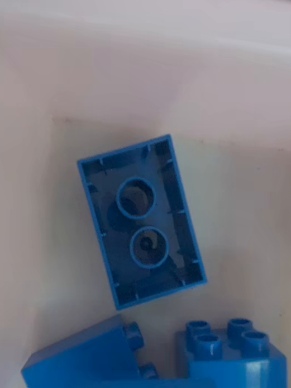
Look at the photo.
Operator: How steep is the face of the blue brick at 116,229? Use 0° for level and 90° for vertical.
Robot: 1°.
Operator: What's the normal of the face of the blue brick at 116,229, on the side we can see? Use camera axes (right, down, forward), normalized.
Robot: (0.04, -0.05, -1.00)
